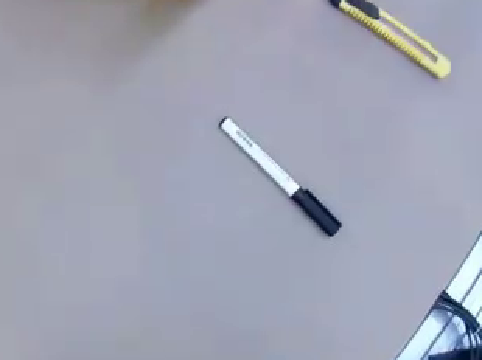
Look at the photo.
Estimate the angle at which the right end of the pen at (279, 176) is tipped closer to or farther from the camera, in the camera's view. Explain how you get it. Ends: right (336, 232); left (221, 122)
Axis, left to right (right, down, forward): (0.73, 0.68, -0.04)
Result: 0 degrees
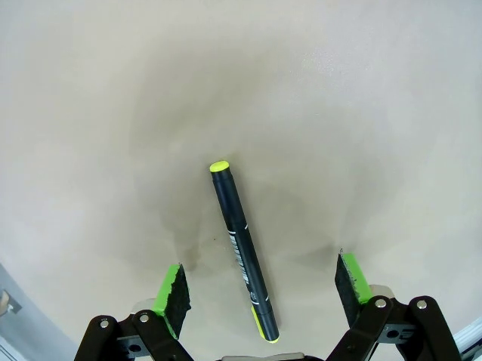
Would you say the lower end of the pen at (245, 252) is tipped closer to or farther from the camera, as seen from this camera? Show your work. Ends: lower (272, 343); upper (219, 161)
Axis, upper to lower (right, down, forward): (0.24, 0.91, 0.35)
Result: farther
